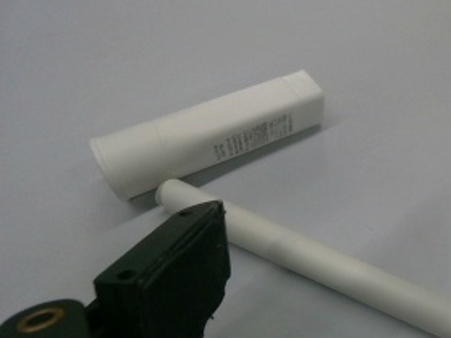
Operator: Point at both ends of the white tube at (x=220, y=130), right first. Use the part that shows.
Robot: (x=322, y=91) and (x=104, y=176)
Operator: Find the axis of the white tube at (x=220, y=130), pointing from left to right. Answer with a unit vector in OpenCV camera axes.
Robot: x=0.89, y=-0.42, z=0.17
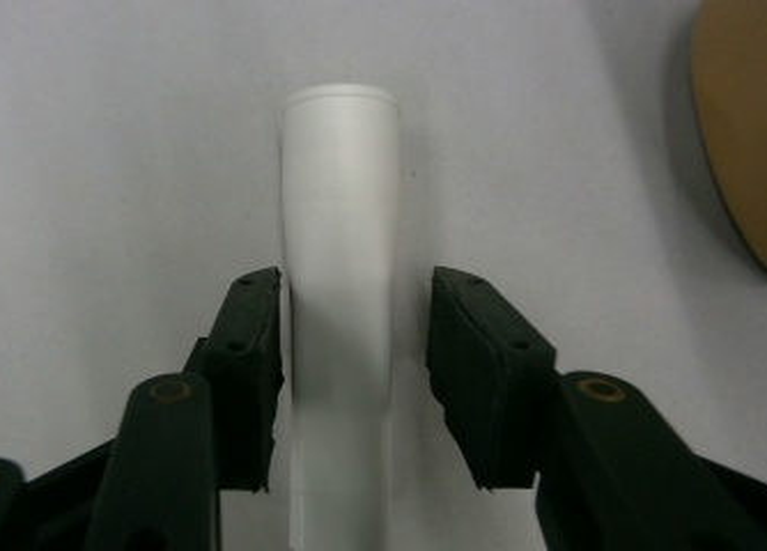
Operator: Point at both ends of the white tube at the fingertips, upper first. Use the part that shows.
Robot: (x=342, y=85) and (x=338, y=550)
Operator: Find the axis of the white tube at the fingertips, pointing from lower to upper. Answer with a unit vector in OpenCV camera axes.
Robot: x=0.01, y=-1.00, z=-0.02
